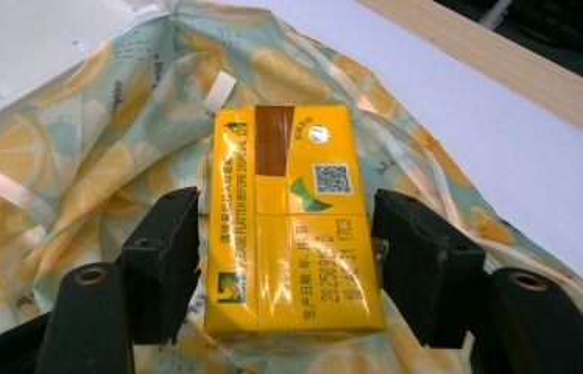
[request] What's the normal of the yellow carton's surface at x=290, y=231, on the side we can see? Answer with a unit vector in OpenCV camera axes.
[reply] [0.07, -0.40, -0.91]
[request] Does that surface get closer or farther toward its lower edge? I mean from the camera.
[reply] closer
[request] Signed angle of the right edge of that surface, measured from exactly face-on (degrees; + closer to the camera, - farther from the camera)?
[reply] -4
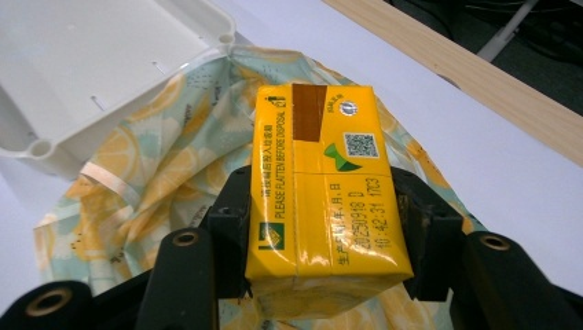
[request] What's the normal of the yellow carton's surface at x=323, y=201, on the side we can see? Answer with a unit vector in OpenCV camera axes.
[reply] [0.03, -0.49, -0.87]
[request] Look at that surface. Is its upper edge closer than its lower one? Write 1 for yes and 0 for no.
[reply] 0
